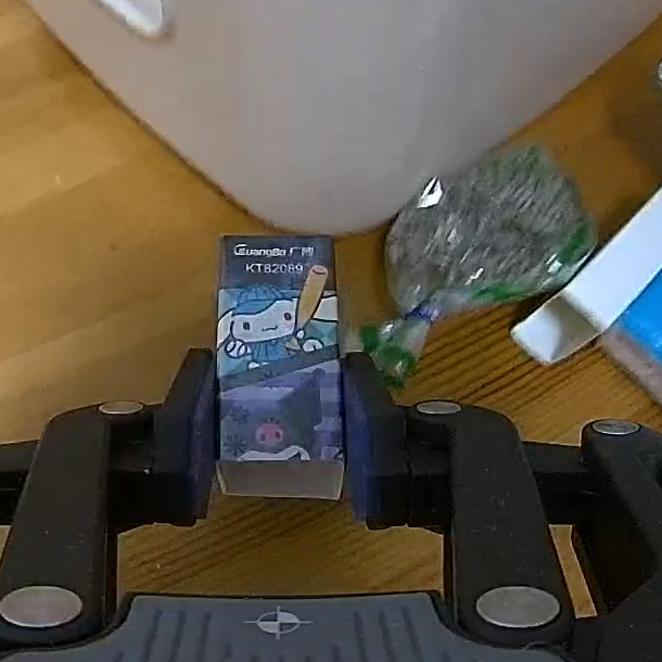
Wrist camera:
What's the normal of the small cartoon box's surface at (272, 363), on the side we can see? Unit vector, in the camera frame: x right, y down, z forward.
x=0.05, y=-0.33, z=-0.94

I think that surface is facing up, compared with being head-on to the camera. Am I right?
yes

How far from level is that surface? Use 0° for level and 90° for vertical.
10 degrees

